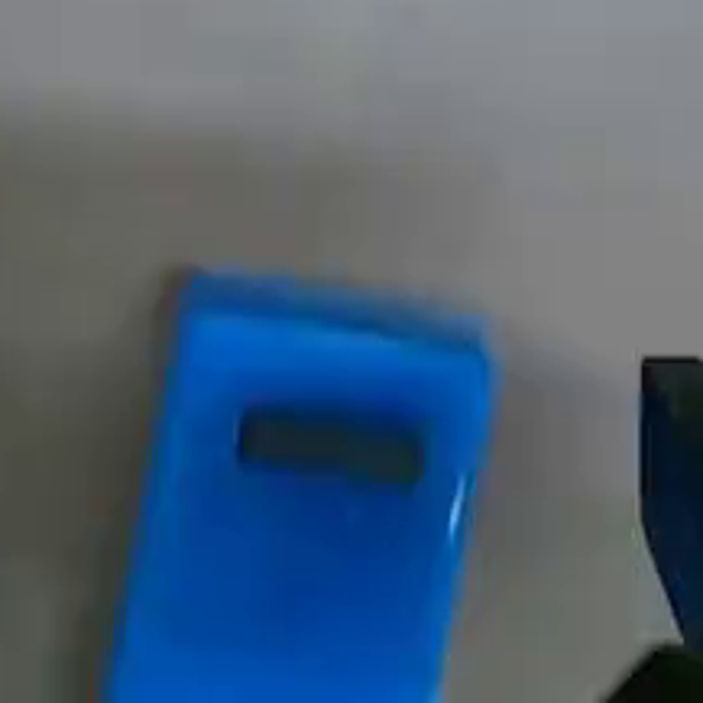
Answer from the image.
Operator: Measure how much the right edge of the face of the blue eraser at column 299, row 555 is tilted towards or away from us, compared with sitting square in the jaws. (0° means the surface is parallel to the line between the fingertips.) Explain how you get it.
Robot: Normal (right, down, forward): x=0.02, y=0.34, z=-0.94
Line between the fingertips: x=1.00, y=-0.01, z=-0.01
Result: away by 1 degree
